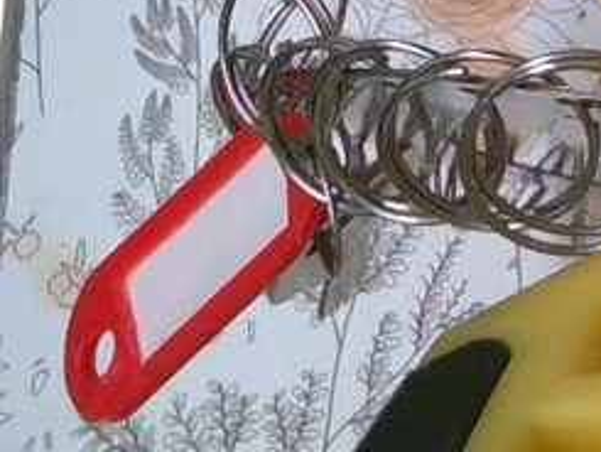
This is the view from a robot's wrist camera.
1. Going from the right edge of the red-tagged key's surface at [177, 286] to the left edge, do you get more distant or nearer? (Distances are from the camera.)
more distant
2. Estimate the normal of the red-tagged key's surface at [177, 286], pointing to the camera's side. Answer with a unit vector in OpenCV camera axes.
[-0.66, -0.05, -0.75]
